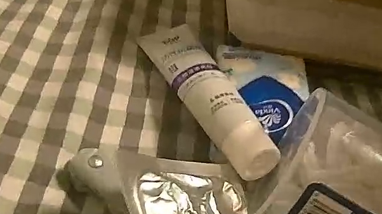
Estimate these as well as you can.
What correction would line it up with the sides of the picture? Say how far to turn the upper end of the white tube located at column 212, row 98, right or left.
turn it 36° right
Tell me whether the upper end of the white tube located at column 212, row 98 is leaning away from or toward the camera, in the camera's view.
away
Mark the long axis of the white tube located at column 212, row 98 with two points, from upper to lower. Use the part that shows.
column 158, row 24 and column 265, row 174
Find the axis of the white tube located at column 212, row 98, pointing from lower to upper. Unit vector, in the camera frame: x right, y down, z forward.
x=-0.38, y=-0.60, z=0.70
